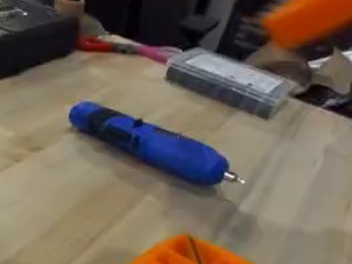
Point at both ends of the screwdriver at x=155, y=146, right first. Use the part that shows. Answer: x=243, y=183 and x=70, y=111
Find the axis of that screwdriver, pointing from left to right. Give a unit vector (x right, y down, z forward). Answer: [0.88, 0.37, -0.29]
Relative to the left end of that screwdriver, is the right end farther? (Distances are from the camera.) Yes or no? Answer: No
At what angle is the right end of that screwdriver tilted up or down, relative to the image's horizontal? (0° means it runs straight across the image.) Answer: 23° down
